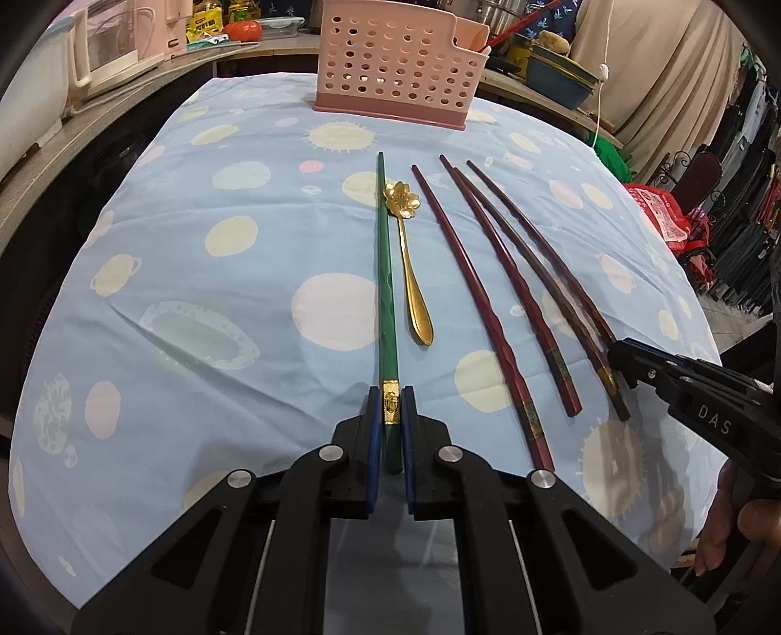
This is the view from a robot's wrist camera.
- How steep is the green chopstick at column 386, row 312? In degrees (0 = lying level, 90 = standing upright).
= 1°
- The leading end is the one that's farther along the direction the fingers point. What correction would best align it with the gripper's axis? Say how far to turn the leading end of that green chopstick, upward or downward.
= Turn it downward by 43°
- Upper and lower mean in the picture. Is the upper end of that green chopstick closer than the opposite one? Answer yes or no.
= No
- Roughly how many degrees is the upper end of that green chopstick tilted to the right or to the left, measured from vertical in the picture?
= To the left by 3°
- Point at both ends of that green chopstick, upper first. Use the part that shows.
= column 379, row 152 and column 394, row 473
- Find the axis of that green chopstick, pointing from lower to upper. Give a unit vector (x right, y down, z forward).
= [-0.05, -0.85, 0.53]
